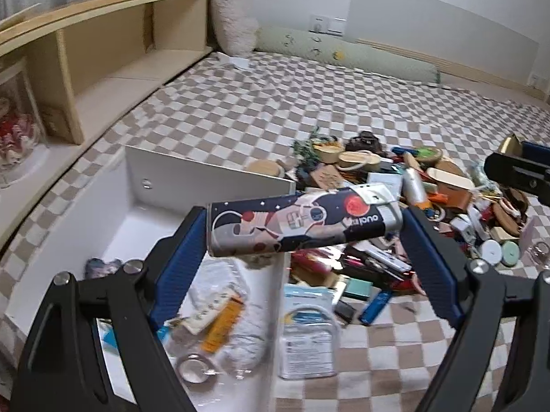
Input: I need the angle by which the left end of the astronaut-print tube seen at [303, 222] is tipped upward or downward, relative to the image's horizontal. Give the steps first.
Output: Ends: left [206, 232]; right [399, 204]
Result: 8 degrees down.
